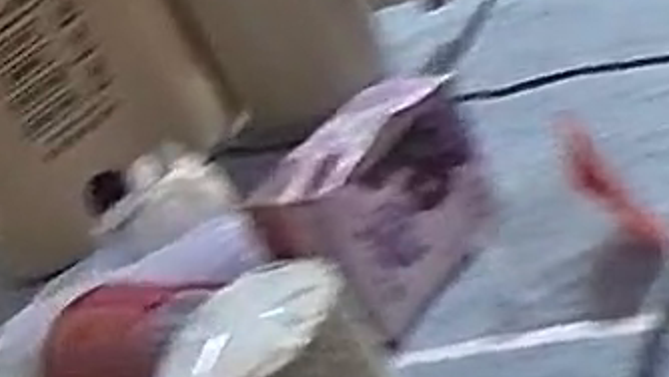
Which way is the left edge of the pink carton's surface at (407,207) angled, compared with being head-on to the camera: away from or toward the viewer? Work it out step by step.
Normal (right, down, forward): x=0.68, y=-0.11, z=-0.72
Result: Toward the viewer.

